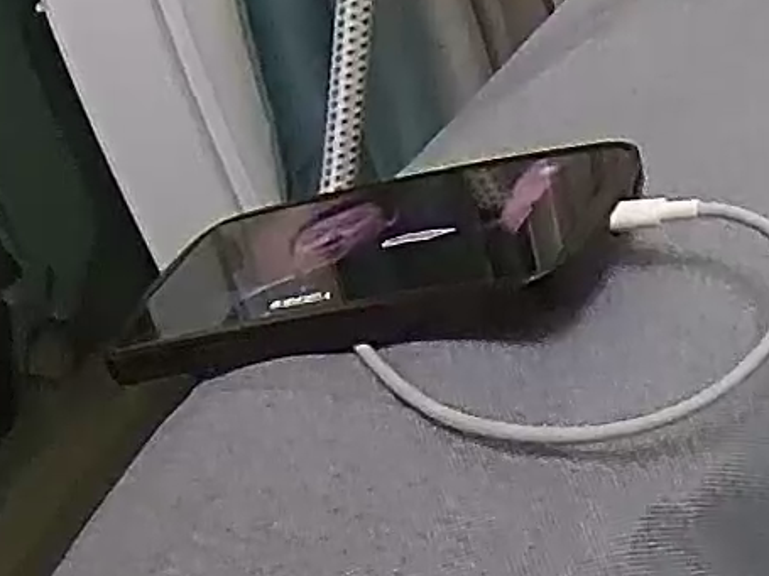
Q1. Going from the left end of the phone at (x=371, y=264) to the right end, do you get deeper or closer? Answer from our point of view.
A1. Closer

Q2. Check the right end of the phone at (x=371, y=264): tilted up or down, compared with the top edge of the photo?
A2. Up

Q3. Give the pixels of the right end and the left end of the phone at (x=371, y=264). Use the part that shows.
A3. (x=647, y=215) and (x=103, y=334)

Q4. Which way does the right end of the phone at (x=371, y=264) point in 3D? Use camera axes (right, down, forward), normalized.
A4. (0.86, -0.13, -0.49)

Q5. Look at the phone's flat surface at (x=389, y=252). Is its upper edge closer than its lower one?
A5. No

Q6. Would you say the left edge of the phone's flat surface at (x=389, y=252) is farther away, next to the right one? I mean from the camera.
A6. Yes

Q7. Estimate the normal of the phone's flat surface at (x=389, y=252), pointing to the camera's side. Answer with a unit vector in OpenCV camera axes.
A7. (-0.37, -0.82, -0.43)

